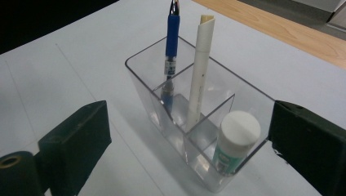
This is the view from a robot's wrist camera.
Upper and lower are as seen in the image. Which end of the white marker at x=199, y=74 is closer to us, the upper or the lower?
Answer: Upper.
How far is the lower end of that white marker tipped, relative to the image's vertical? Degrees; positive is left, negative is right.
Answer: 8
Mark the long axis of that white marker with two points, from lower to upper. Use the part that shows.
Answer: x=192, y=129 and x=207, y=14
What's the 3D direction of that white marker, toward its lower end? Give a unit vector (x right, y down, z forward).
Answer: [-0.07, 0.90, 0.43]
